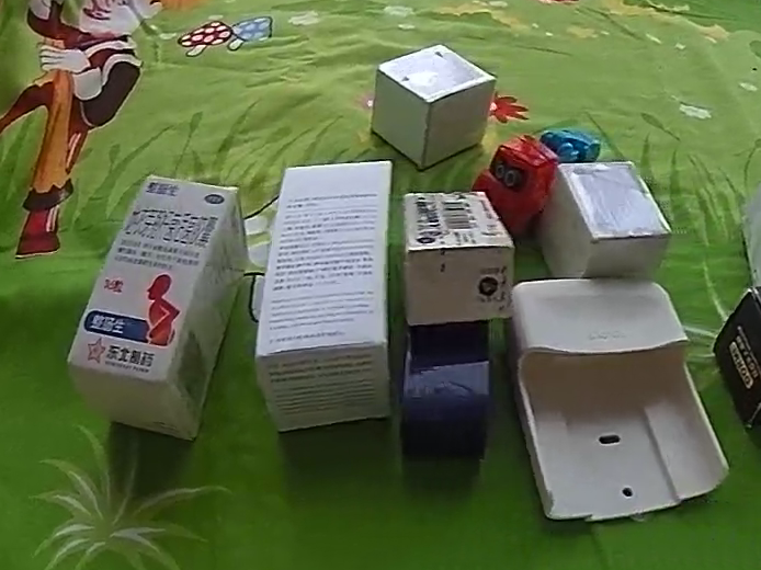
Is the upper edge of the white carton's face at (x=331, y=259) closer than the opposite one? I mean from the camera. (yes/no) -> No
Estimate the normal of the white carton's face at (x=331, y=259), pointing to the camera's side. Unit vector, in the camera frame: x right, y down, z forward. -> x=-0.04, y=-0.68, z=-0.73
